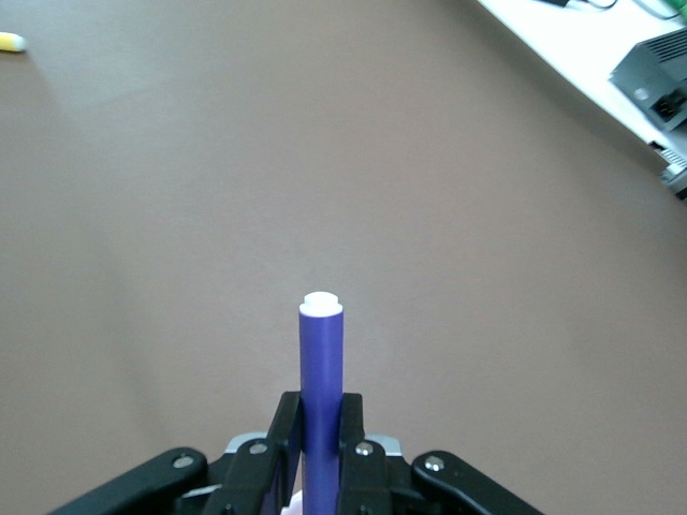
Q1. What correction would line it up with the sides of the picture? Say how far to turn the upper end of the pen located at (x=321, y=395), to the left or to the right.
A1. 0°.

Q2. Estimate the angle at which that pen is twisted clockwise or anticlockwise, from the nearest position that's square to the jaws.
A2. Clockwise by 1°.

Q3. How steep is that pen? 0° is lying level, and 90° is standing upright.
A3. 32°.

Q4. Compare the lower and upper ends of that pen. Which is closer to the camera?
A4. Upper.

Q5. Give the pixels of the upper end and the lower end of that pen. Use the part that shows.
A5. (x=320, y=292) and (x=322, y=514)

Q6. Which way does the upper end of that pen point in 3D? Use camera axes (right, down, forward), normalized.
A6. [0.00, -1.00, -0.08]

